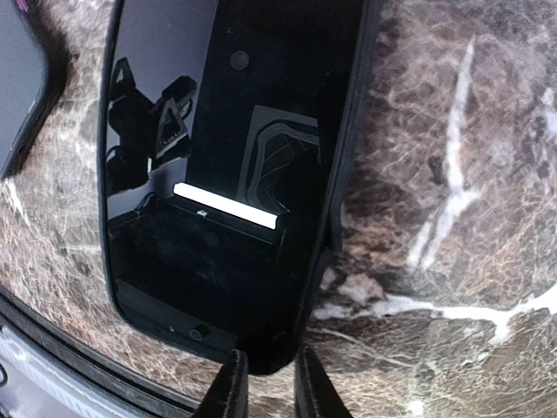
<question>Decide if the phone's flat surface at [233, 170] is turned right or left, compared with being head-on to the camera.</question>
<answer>Left.</answer>
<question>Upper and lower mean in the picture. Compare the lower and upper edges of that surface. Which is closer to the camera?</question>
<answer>Upper.</answer>
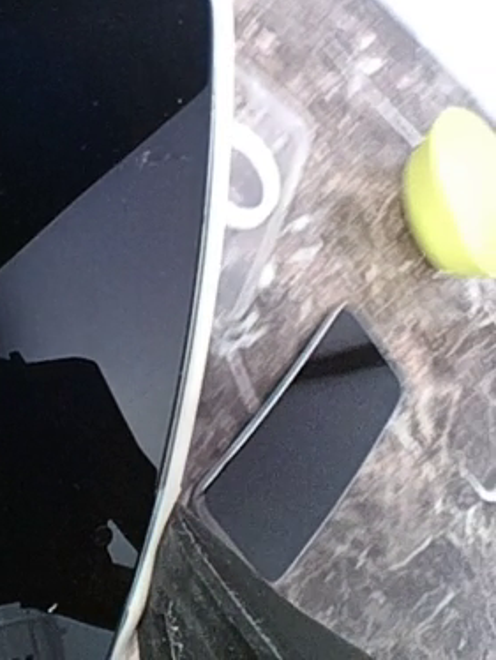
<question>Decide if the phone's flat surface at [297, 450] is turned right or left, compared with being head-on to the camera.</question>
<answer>Right.</answer>
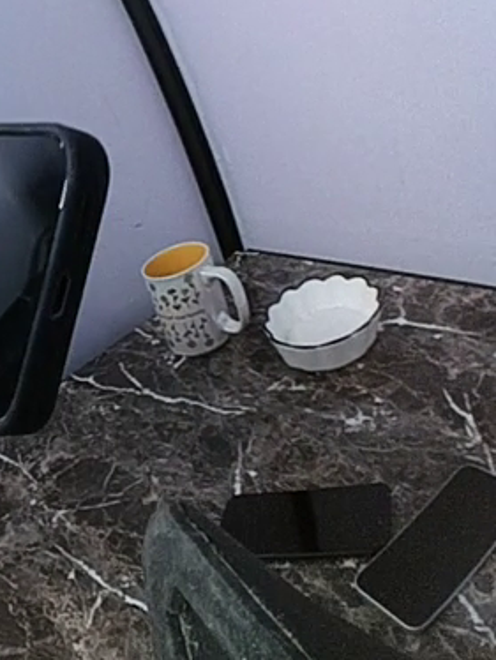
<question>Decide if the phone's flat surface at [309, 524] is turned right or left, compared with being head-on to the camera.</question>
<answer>Left.</answer>
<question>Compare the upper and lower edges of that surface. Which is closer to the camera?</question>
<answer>Lower.</answer>
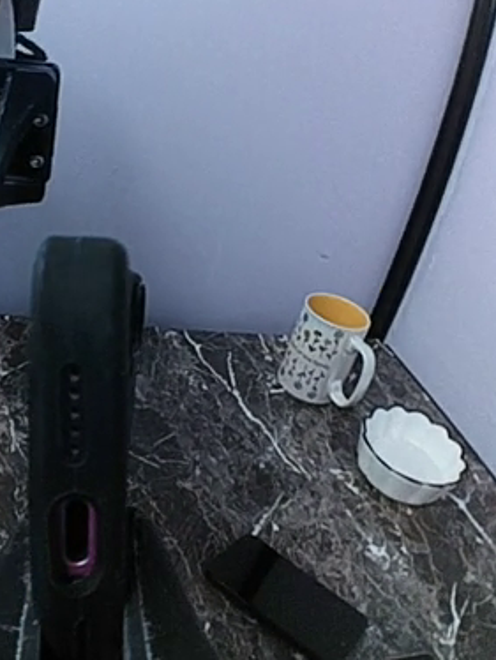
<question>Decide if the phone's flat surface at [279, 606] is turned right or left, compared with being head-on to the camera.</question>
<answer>Right.</answer>
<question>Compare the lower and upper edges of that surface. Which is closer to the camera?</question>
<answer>Lower.</answer>
